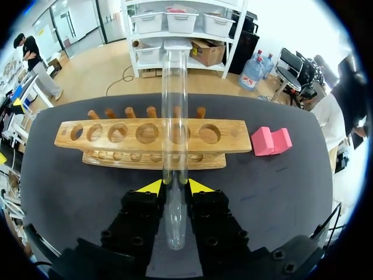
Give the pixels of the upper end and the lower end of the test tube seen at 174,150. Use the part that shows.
175,51 and 176,249

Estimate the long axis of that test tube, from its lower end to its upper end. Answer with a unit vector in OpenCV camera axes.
x=0.00, y=-1.00, z=-0.01

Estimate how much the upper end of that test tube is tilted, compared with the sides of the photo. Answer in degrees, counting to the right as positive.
0

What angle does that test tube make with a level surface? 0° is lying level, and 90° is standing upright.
25°

